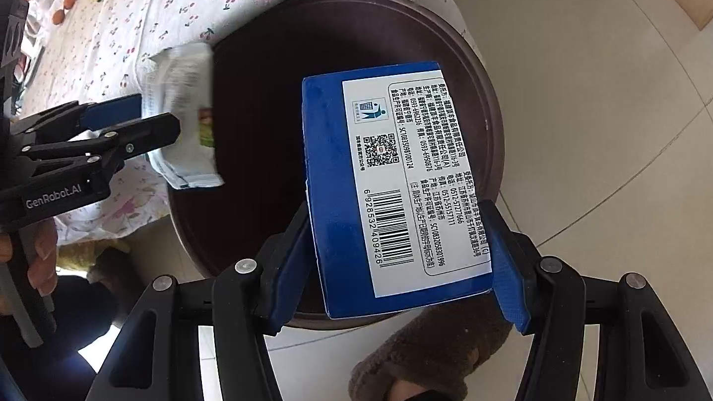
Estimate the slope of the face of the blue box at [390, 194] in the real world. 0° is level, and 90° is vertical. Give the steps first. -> Normal (right, down, forward): [-0.08, -0.21, -0.98]
Up: [-0.21, -0.10, -0.97]
Result: 9 degrees
